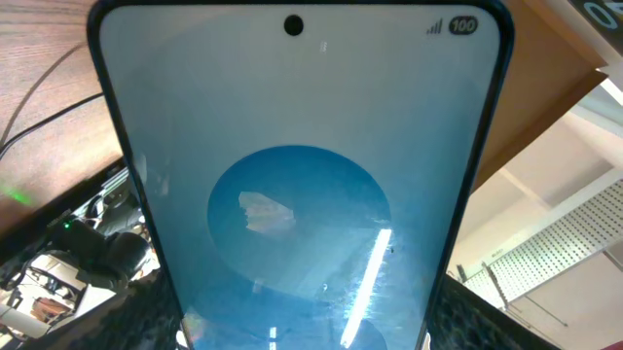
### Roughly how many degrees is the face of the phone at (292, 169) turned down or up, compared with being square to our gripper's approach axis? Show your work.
Normal (right, down, forward): (-0.03, 0.47, -0.88)
Fingers: (0.01, -0.44, 0.90)
Result: 2 degrees down.

